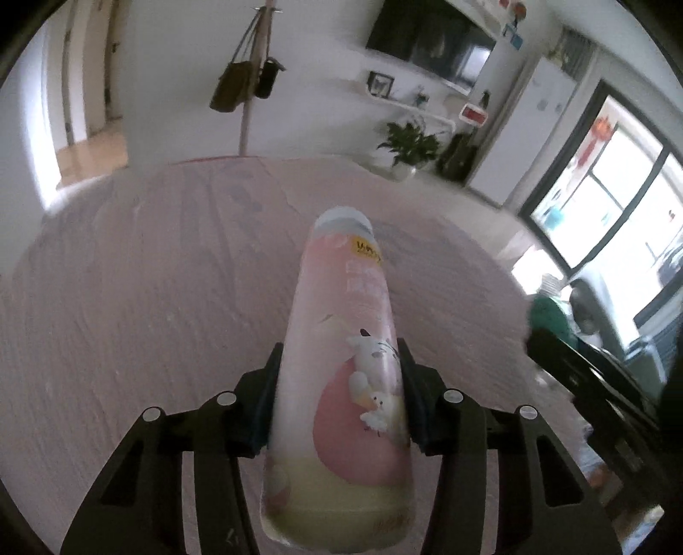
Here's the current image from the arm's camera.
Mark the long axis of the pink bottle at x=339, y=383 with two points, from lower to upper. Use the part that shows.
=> x=333, y=552 and x=345, y=207
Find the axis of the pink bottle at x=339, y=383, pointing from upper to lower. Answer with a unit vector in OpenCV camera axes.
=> x=-0.03, y=0.68, z=-0.74
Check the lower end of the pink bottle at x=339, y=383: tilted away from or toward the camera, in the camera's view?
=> toward
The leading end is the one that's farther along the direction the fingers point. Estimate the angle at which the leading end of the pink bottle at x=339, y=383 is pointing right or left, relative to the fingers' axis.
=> 2 degrees right
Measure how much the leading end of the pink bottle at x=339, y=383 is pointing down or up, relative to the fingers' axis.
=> 28 degrees up
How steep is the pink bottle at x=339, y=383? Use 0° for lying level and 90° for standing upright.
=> 9 degrees
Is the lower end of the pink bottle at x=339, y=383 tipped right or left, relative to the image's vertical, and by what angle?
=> 2 degrees left
